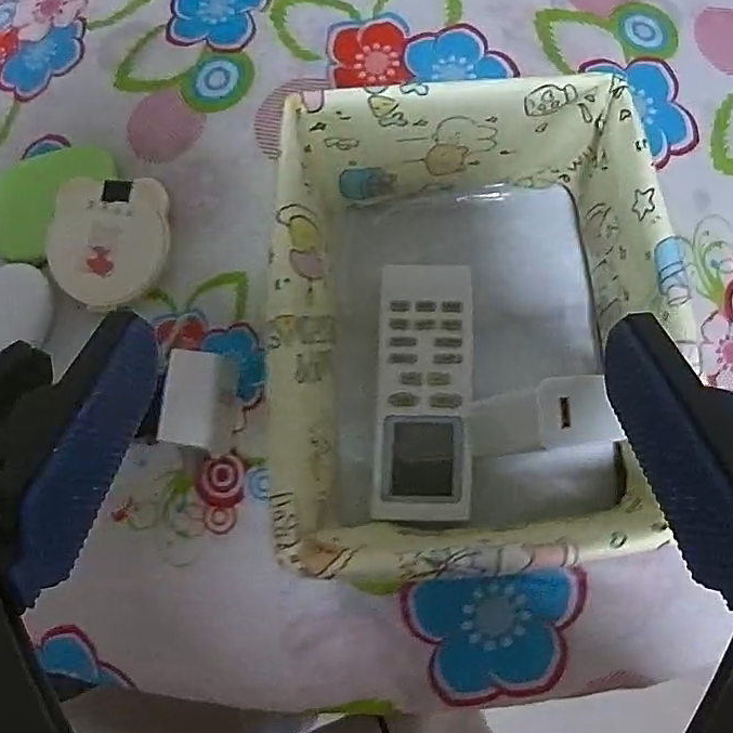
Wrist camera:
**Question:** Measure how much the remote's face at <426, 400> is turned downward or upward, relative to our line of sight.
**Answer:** Up by 7°

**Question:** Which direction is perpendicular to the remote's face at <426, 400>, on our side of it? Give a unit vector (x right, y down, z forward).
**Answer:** x=-0.09, y=-0.17, z=-0.98

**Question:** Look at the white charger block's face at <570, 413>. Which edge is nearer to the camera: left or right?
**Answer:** Left

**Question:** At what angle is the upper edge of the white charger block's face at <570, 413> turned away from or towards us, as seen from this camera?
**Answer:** Away by 9°

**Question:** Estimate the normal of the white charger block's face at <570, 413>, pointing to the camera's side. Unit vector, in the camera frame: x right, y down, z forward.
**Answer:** x=0.33, y=-0.16, z=-0.93

